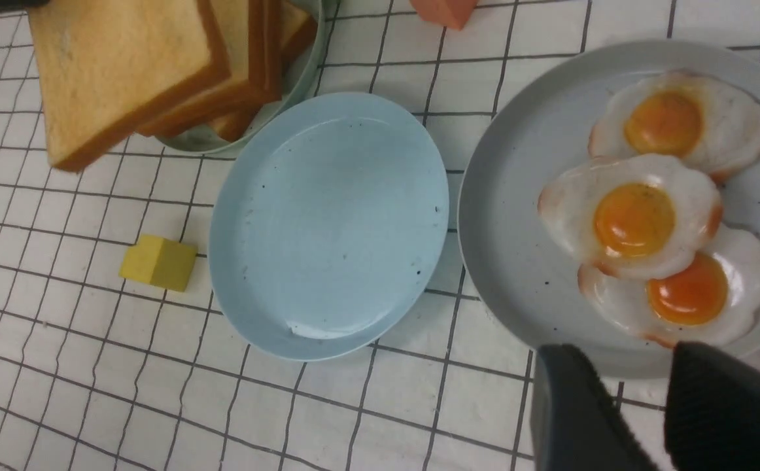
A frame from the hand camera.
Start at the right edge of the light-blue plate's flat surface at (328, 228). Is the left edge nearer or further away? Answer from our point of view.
Further away.

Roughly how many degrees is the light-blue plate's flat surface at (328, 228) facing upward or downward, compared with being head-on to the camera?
Upward by 18 degrees.

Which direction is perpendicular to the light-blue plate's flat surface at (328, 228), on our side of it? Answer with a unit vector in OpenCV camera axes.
[-0.45, -0.25, -0.85]

